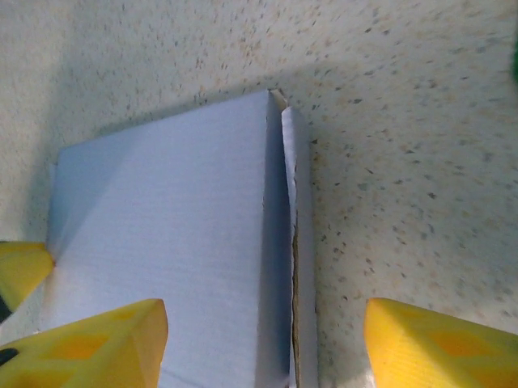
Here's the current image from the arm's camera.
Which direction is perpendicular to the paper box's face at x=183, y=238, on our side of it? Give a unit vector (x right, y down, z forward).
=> (-0.57, -0.13, -0.81)
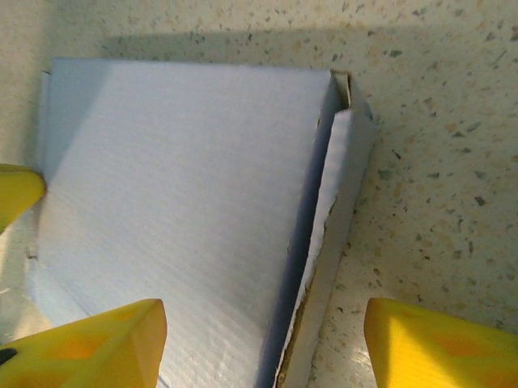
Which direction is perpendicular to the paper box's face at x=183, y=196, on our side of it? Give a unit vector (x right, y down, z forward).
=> (-0.59, -0.01, -0.81)
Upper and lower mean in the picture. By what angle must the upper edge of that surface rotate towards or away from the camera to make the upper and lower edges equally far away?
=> Turn it towards the camera by 1°
